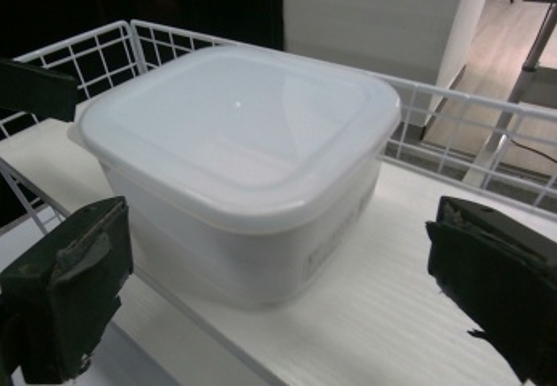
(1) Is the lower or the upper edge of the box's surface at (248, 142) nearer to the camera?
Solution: Lower
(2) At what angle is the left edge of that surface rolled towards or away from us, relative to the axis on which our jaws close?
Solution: 2 deg away
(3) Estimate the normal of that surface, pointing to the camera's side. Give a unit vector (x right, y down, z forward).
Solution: [0.02, -0.73, -0.69]
